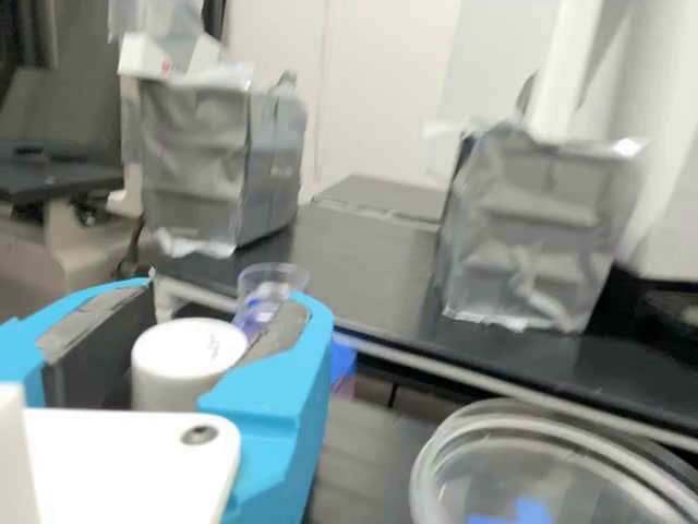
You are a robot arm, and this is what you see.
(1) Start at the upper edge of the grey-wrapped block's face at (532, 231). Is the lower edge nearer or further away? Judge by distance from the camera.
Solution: Further away
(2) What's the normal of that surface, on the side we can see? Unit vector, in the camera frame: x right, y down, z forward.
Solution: [-0.09, 0.32, -0.94]
